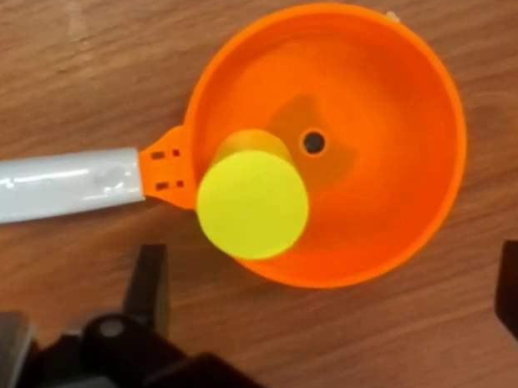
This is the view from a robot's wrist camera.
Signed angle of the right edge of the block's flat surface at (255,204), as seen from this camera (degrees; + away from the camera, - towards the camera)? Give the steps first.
Normal (right, down, forward): x=-0.01, y=0.21, z=-0.98
Result: -1
